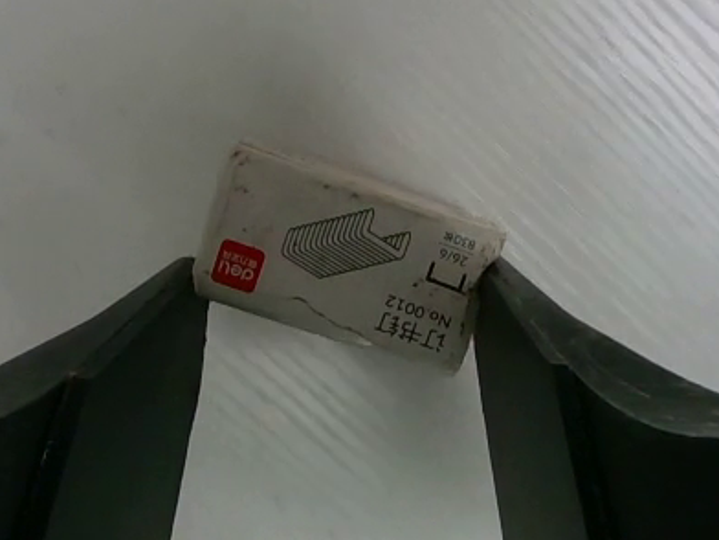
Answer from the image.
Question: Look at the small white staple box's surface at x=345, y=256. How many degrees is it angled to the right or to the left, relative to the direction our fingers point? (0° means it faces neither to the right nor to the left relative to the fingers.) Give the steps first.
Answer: Normal (right, down, forward): [0.00, 0.21, -0.98]
Fingers: [0.00, -0.84, 0.54]
Result: right by 1°

